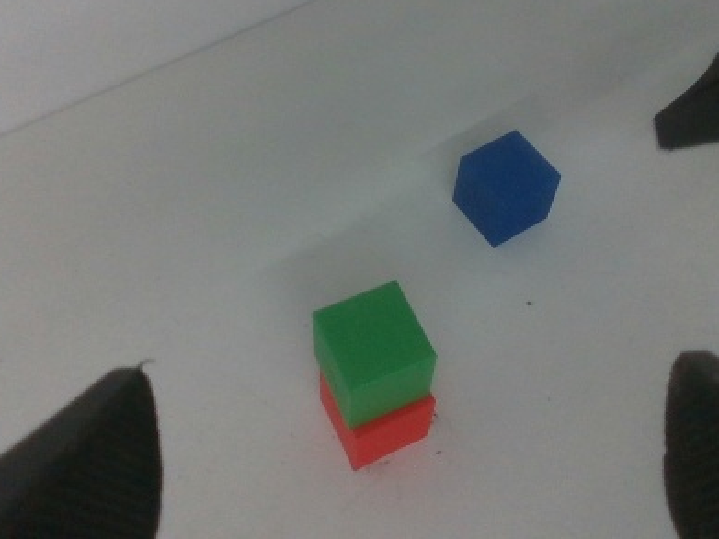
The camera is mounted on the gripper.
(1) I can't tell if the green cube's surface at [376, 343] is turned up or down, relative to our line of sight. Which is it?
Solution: Up.
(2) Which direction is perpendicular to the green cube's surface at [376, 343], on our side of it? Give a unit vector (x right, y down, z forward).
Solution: [0.00, -0.49, -0.87]
